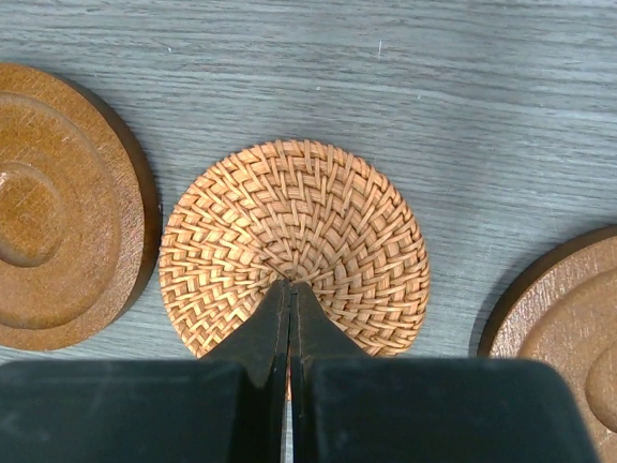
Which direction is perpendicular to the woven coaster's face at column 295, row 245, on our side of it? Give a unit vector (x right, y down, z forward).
(-0.11, 0.18, -0.98)
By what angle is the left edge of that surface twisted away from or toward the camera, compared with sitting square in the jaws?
away by 8 deg
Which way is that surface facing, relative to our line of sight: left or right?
left
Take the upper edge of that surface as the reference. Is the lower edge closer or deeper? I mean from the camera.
deeper
